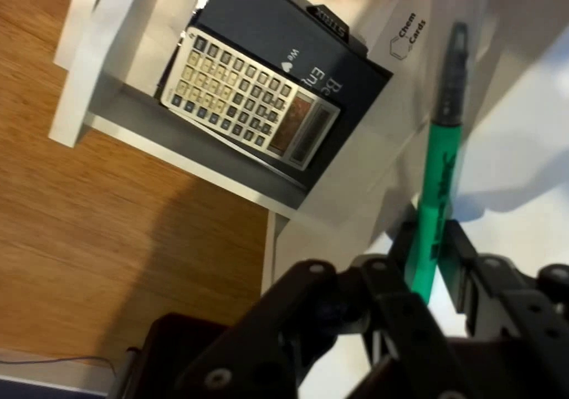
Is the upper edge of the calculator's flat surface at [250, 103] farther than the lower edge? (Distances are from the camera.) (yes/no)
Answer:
No.
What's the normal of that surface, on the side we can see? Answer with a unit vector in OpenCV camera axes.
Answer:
x=-0.02, y=0.54, z=-0.84
